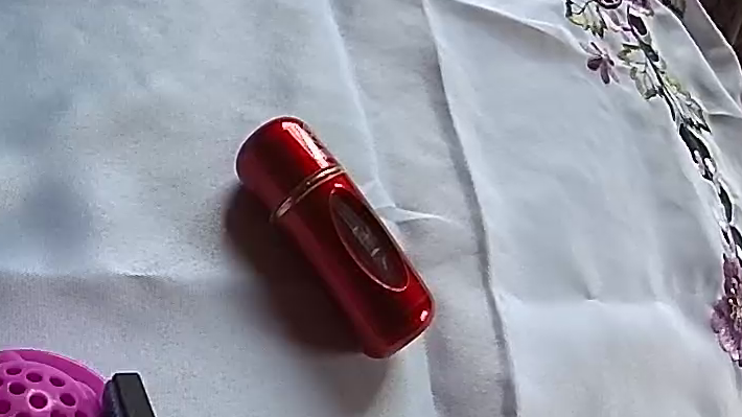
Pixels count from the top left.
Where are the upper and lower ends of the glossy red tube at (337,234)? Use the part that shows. (261,124) and (406,346)
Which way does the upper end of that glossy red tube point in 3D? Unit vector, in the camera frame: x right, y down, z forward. x=-0.58, y=-0.81, z=0.12
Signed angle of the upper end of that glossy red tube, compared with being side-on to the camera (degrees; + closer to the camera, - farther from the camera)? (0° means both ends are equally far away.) -7
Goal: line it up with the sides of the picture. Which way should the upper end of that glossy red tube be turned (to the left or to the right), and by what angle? Turn it 33 degrees right.
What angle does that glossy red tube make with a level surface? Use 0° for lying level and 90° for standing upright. 2 degrees.
